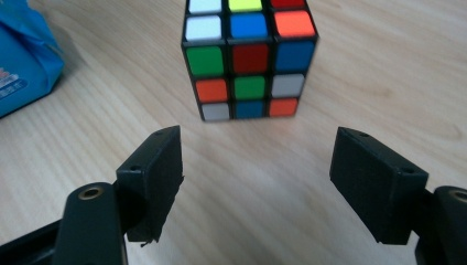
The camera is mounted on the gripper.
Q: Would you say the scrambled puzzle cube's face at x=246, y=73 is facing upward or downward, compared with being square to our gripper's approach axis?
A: down
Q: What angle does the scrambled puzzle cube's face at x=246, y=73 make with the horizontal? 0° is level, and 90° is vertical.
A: 89 deg
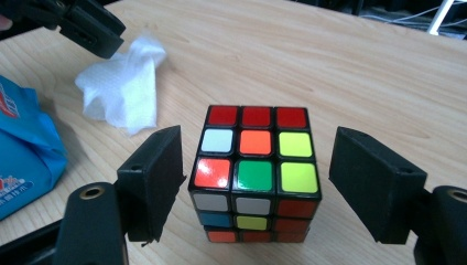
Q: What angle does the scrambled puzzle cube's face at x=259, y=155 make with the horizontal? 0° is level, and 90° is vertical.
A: 3 deg
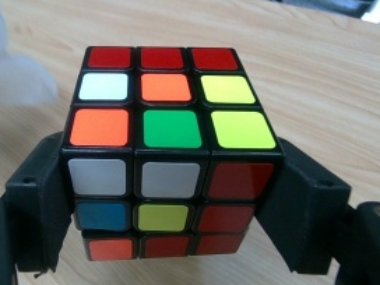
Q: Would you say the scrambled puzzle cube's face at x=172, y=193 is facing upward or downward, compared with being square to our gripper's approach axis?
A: down
